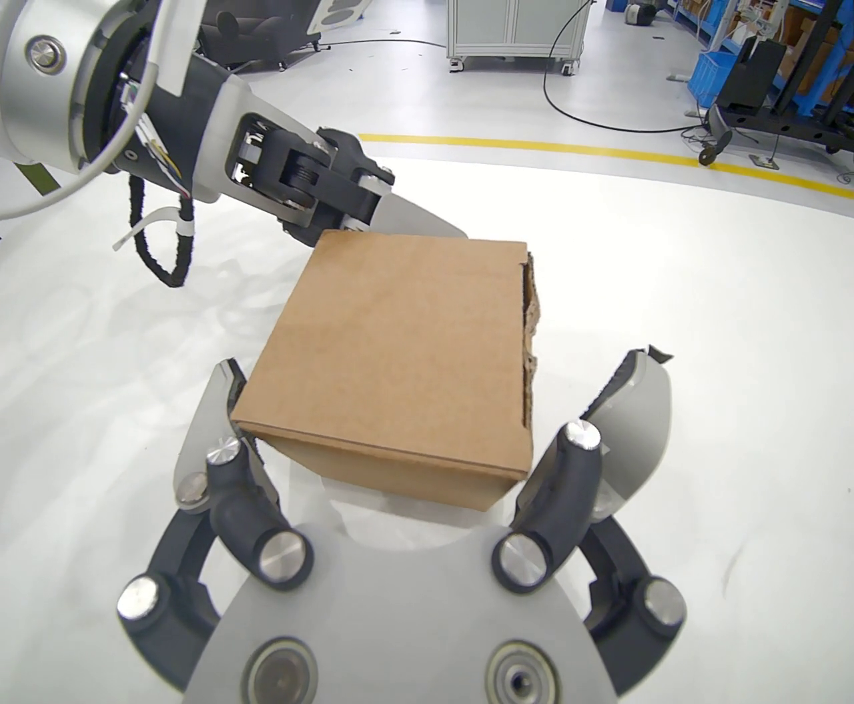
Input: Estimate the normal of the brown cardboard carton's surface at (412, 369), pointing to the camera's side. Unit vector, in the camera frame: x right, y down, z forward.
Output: [-0.05, -0.50, -0.87]
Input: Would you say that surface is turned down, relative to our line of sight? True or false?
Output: False.
